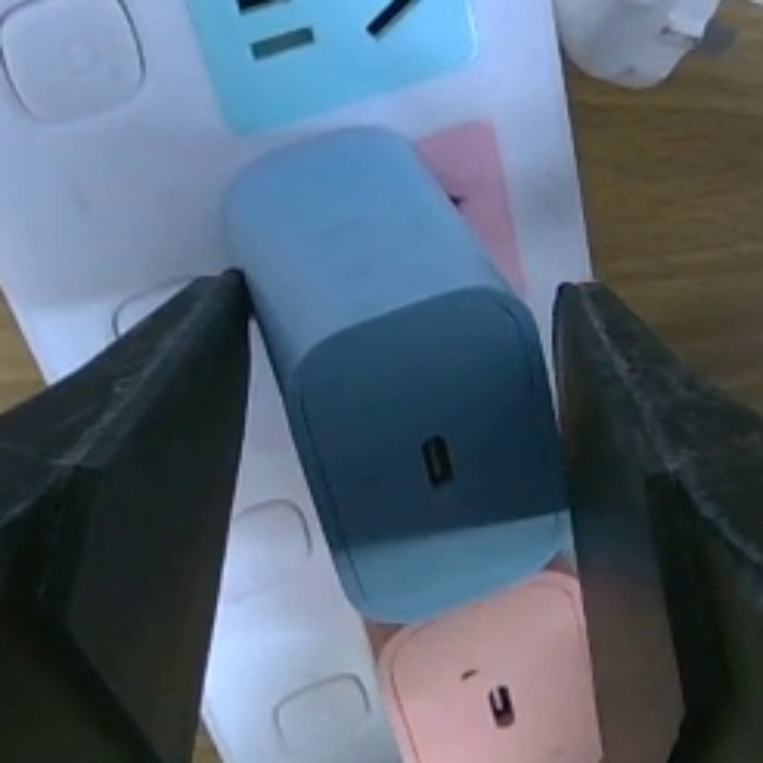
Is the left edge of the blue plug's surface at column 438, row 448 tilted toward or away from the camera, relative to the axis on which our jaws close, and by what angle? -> toward the camera by 17 deg
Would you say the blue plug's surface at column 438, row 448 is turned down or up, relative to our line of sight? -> down
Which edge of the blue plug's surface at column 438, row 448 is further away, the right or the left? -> the right edge
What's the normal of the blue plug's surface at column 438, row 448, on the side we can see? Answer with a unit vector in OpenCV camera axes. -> x=0.24, y=0.47, z=-0.85
